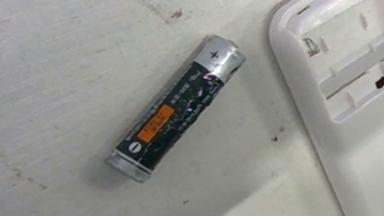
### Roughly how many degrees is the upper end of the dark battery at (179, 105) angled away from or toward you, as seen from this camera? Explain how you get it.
Ends: upper (233, 43); lower (122, 172)
Axis, lower to upper (right, down, forward): x=0.61, y=-0.79, z=0.12
Result: Away by 7°.

